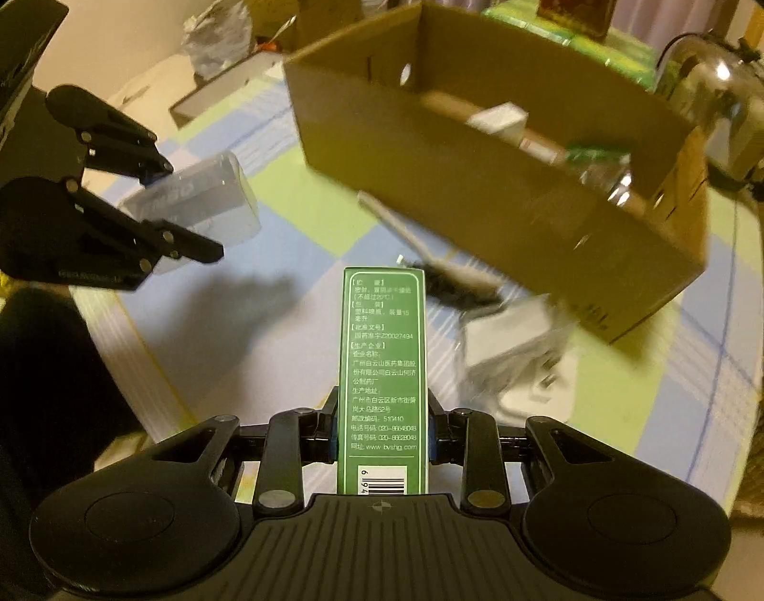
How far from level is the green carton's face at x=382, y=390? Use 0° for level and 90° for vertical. 6°
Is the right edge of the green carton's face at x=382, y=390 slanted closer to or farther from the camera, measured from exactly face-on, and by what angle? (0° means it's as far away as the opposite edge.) 0°
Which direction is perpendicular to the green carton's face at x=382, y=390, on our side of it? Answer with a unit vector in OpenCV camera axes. [0.00, -0.36, -0.93]
